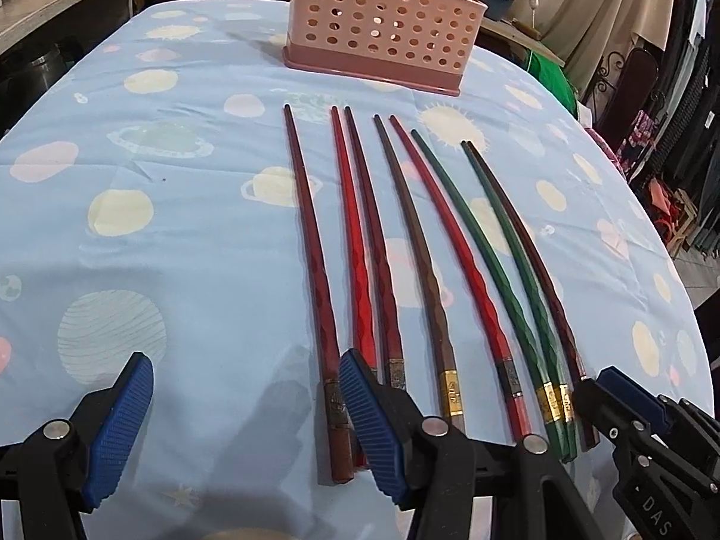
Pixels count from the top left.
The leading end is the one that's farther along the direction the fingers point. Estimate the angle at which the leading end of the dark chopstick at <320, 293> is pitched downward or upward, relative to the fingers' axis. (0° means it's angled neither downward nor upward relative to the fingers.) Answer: Upward by 38 degrees.
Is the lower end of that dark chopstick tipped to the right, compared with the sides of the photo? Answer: Yes.
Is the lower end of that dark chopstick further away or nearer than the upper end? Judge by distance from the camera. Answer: Nearer.
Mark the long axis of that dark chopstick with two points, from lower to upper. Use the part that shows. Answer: <341, 483> and <285, 104>
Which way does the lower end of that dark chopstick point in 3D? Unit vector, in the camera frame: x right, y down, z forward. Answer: x=0.20, y=0.82, z=-0.54
